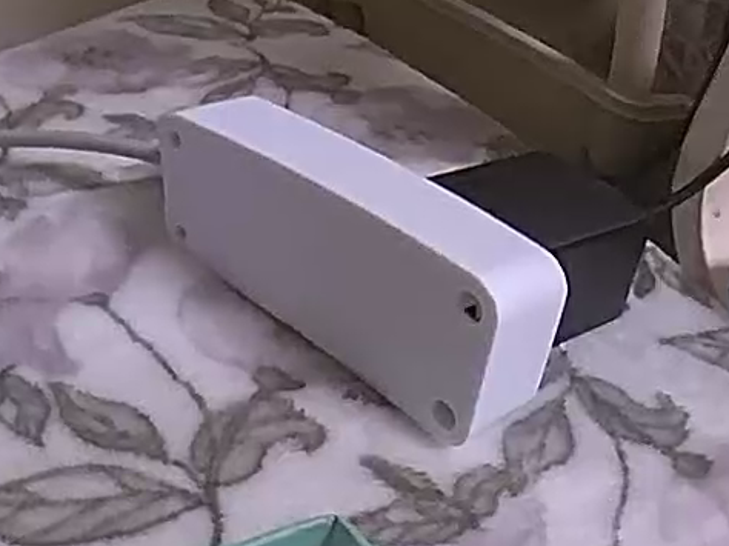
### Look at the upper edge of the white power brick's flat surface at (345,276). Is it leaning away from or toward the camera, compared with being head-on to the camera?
Toward.

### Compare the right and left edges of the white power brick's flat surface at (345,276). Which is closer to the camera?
Right.

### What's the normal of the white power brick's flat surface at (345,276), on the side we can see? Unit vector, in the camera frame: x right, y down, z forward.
x=-0.69, y=0.29, z=-0.67

